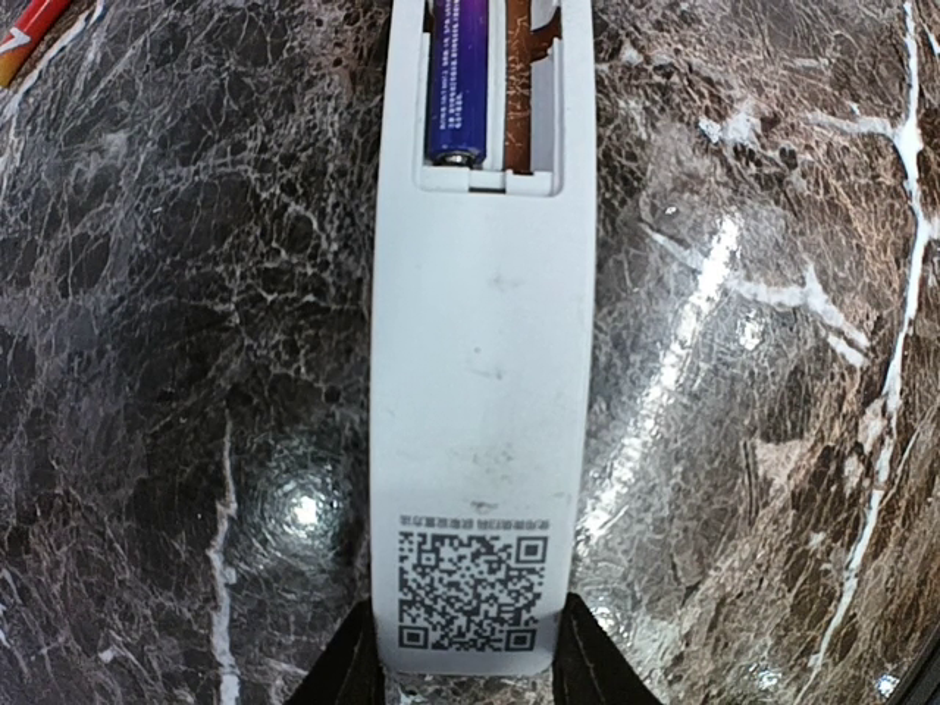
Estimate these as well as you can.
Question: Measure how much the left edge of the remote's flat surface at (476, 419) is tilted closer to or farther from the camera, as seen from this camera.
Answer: Closer to the camera by 2 degrees

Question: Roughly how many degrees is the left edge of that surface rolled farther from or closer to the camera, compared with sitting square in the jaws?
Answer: Closer to the camera by 1 degree

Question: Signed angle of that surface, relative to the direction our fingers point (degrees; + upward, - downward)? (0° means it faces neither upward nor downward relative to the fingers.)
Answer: 20

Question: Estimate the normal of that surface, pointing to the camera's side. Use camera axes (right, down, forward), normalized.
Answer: [0.02, 0.07, -1.00]

